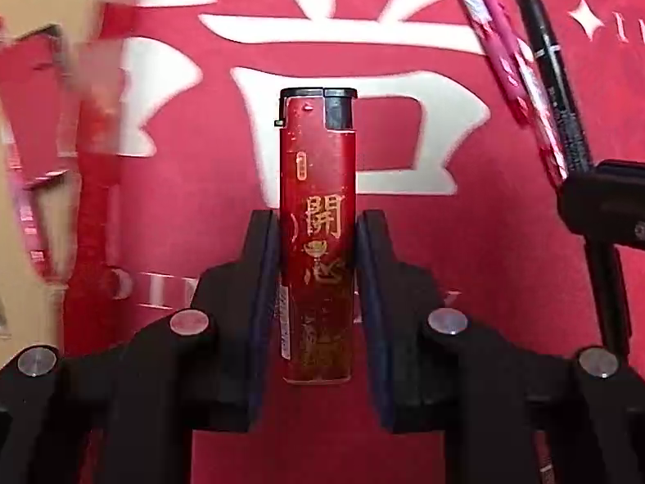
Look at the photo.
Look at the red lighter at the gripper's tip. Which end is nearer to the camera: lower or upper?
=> Upper.
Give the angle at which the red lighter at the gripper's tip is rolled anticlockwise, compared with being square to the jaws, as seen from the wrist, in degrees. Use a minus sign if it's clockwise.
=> 2
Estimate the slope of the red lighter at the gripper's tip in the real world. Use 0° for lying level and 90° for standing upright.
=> 10°.
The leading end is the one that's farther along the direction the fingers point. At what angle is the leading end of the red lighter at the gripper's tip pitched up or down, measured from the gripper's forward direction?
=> Up by 70°.
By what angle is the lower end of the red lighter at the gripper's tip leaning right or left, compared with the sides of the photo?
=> Right by 2°.
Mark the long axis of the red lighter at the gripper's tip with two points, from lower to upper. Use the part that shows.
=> (322, 386) and (313, 87)
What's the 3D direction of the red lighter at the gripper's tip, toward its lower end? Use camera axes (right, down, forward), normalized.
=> [0.03, 0.98, 0.19]
